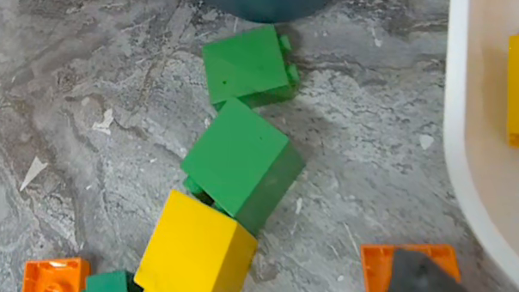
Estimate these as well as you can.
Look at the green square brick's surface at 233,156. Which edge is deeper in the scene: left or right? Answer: left
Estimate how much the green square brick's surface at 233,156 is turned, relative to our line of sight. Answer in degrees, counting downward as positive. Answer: -18
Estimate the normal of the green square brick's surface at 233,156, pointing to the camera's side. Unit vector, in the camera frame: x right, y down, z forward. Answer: [-0.25, -0.31, -0.92]
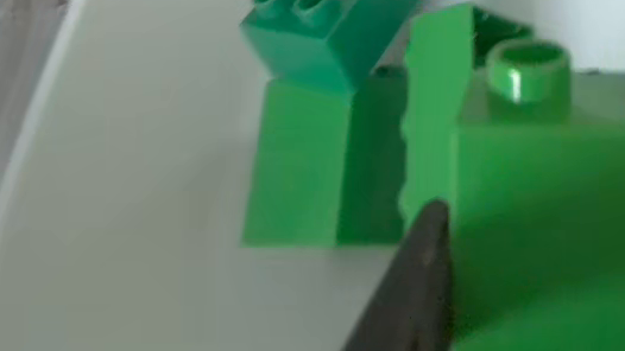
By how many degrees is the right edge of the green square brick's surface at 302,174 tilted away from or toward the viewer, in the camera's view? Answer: toward by 43 deg
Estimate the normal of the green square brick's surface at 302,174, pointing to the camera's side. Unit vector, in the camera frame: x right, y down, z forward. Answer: [-0.67, -0.08, -0.73]
